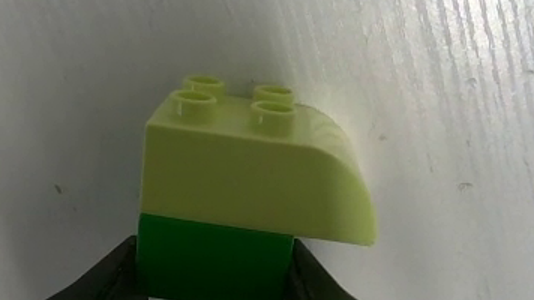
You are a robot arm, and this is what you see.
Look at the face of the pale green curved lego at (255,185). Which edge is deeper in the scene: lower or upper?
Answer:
the lower edge
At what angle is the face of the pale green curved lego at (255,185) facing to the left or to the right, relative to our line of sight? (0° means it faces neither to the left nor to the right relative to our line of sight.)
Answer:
2° to the left
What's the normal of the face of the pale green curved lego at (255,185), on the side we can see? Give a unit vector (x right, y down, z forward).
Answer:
[-0.02, 0.28, -0.96]
